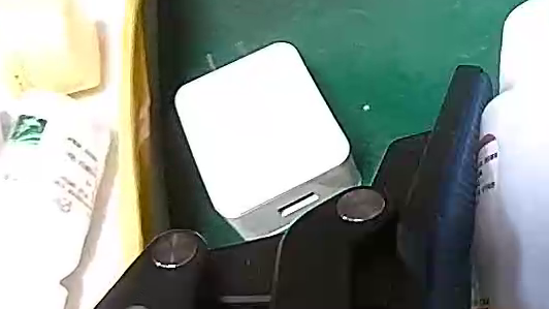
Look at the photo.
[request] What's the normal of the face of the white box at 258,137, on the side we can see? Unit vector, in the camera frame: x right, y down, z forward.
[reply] (-0.23, -0.43, -0.87)
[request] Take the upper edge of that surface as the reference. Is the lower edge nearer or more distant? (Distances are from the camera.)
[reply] nearer
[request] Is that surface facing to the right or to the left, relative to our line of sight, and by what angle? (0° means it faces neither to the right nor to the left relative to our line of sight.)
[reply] left by 16°
